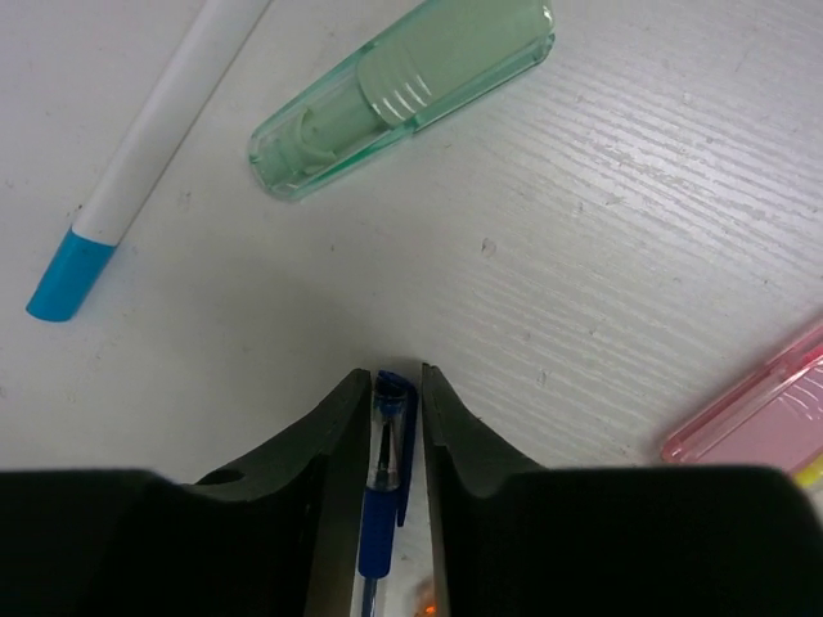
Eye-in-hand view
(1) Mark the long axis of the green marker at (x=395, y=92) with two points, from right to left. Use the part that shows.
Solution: (x=550, y=5) and (x=254, y=172)
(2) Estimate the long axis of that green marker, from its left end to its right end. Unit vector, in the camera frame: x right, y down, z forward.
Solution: x=0.89, y=-0.41, z=-0.22
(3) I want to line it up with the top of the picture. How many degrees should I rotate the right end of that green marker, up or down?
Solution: Turn it 29 degrees down
